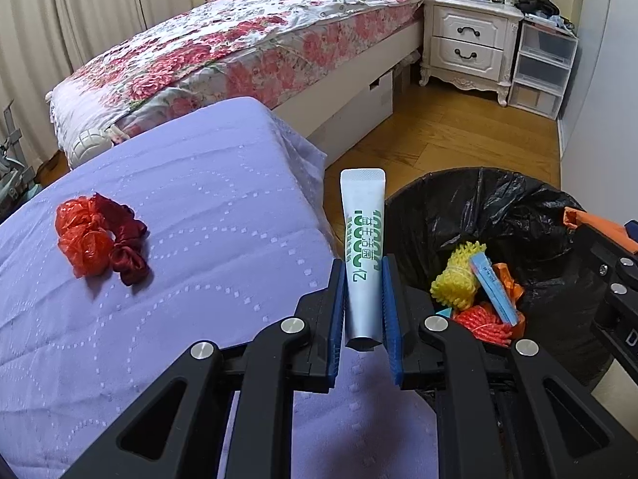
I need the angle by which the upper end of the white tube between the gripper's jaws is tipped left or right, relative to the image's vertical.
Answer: 0 degrees
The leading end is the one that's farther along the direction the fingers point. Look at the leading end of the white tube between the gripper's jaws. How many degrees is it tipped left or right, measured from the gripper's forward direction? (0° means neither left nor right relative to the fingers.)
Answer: 0 degrees
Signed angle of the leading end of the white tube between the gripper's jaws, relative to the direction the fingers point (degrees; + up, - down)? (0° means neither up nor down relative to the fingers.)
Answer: 35
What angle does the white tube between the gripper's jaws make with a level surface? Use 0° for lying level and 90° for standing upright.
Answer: 4 degrees
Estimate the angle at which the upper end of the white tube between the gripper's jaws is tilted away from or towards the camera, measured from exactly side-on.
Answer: 30 degrees away
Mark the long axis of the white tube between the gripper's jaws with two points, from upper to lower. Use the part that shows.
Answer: (364, 168) and (364, 351)
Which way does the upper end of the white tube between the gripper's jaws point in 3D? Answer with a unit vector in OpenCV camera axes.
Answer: (0.09, -0.85, 0.51)
